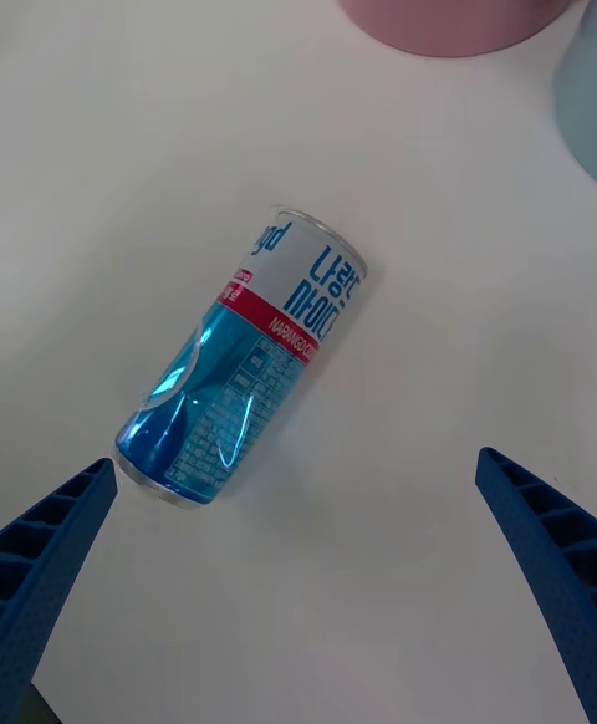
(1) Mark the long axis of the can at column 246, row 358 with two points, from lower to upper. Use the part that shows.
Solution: column 156, row 494 and column 332, row 229
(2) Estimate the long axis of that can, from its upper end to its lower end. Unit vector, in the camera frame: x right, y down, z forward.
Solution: [-0.55, 0.84, -0.01]
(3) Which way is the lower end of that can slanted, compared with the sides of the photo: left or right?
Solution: Left
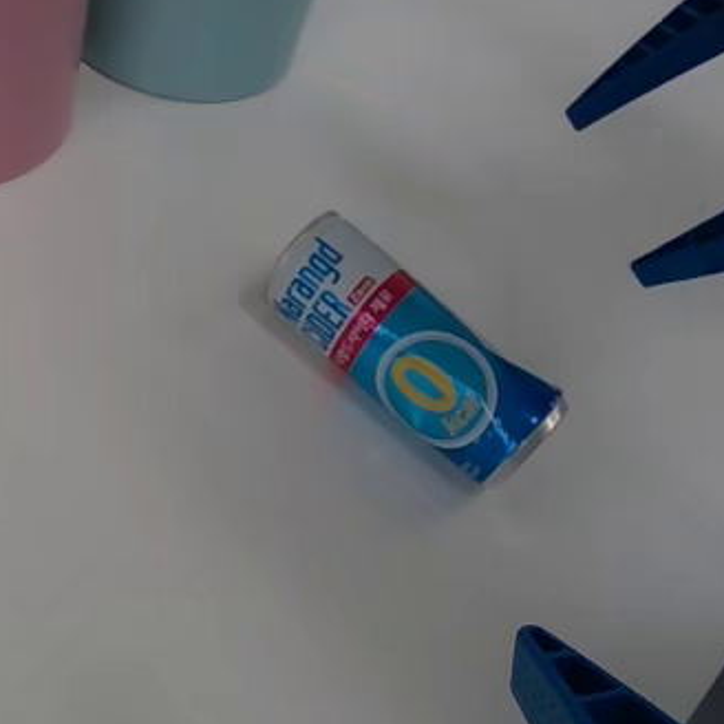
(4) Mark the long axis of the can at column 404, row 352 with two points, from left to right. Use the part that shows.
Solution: column 288, row 248 and column 525, row 460
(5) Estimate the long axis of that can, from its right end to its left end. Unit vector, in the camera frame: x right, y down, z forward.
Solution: [-0.74, -0.68, 0.06]
